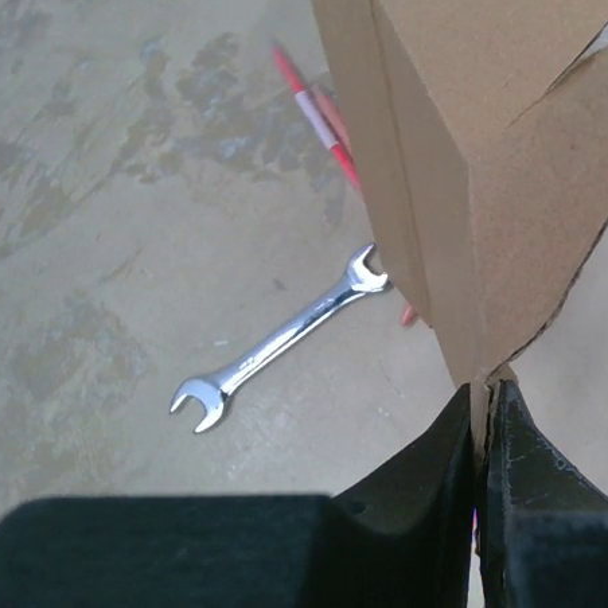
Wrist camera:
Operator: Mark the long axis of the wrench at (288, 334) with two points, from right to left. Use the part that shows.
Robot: (386, 260) and (177, 419)
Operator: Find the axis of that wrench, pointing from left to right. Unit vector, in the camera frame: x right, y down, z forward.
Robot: x=0.76, y=-0.61, z=-0.20
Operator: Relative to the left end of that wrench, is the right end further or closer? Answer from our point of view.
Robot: Closer
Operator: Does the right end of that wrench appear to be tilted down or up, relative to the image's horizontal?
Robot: Up
